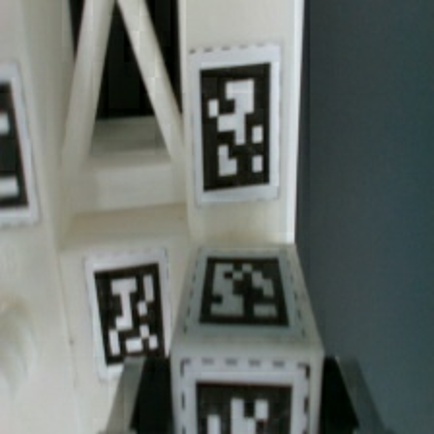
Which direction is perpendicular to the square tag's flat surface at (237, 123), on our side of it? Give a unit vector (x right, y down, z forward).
(0.03, 0.36, -0.93)
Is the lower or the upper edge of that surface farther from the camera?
the lower edge
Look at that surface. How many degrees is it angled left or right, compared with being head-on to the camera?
6° right
